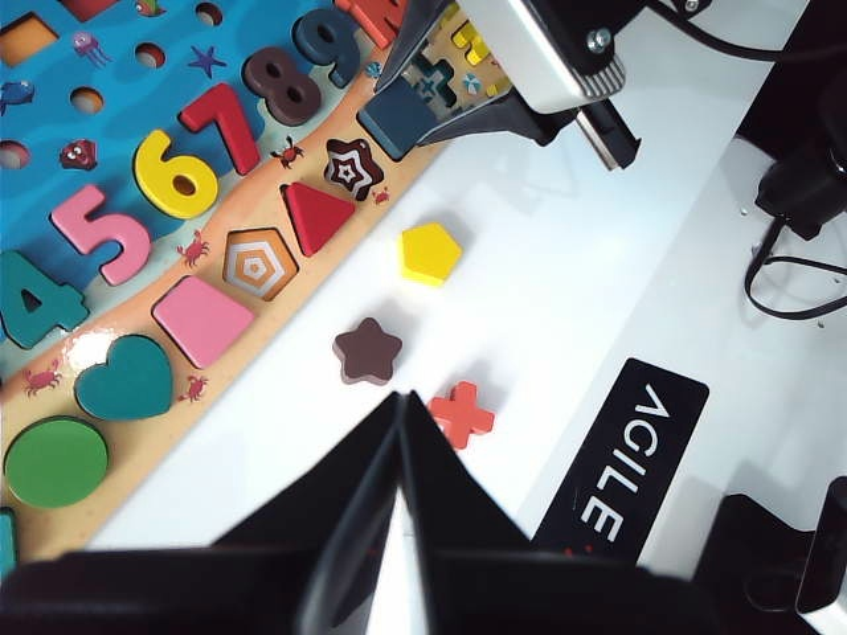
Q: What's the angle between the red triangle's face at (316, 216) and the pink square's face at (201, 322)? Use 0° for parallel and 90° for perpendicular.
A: 7°
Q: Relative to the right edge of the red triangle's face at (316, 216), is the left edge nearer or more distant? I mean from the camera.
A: Nearer
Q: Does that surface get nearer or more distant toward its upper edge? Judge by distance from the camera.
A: More distant
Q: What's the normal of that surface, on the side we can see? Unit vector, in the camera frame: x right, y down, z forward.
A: (0.52, -0.14, -0.84)
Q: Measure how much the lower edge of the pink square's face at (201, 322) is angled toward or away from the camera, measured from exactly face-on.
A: Toward the camera by 6°
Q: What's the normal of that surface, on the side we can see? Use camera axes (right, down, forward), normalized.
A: (0.42, -0.10, -0.90)
